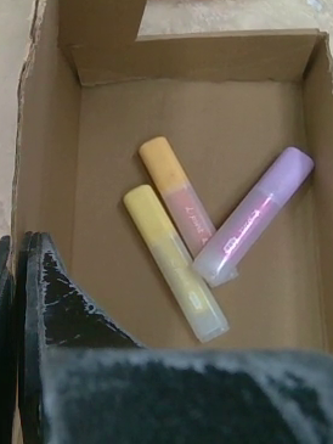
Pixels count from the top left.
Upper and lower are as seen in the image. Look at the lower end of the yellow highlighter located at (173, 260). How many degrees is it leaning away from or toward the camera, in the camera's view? 8° toward
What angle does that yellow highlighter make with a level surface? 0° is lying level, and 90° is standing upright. 4°
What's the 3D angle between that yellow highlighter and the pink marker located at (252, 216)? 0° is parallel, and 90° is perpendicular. 66°
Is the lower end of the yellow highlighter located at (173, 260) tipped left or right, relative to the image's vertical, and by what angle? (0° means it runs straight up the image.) 28° right
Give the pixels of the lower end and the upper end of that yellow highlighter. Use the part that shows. (214, 337) and (134, 188)
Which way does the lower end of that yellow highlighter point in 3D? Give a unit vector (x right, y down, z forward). x=0.46, y=0.86, z=-0.20
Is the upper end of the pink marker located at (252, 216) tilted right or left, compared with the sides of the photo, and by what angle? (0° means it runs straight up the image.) 38° right
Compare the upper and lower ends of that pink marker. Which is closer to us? lower
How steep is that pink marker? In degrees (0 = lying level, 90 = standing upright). 3°
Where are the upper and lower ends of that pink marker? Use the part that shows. (303, 152) and (203, 278)
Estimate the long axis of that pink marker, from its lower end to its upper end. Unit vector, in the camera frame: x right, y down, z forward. x=0.63, y=-0.77, z=0.14
